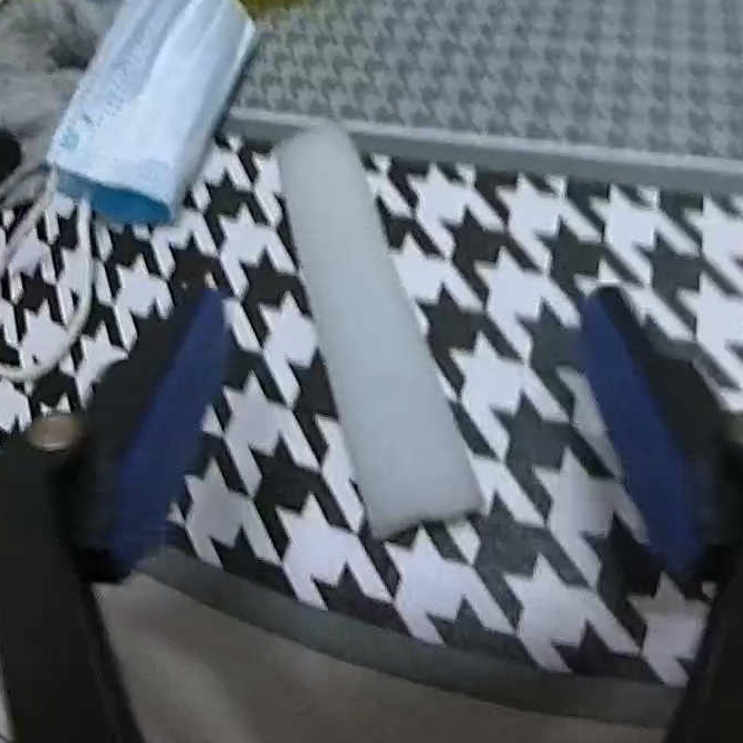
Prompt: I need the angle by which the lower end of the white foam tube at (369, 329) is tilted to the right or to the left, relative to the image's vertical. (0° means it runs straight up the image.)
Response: 17° to the right

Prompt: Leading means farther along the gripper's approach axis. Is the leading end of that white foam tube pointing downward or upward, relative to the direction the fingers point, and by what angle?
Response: 30° upward

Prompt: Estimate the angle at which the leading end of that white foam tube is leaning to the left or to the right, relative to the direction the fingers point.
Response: 19° to the left

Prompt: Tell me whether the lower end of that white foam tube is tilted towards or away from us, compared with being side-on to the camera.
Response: Towards us

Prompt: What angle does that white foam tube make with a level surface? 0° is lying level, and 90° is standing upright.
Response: 2°

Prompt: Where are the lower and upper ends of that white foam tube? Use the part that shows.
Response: (434, 525) and (309, 130)

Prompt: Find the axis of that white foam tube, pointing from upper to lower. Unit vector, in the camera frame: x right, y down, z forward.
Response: [0.26, 0.88, -0.40]

